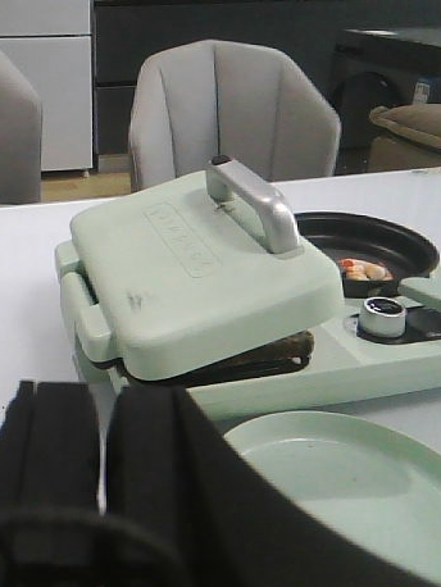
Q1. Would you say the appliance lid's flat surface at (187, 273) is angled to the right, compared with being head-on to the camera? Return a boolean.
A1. false

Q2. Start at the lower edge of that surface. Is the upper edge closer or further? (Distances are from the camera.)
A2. further

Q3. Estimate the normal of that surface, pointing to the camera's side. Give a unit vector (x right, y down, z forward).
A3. [-0.17, -0.80, -0.57]

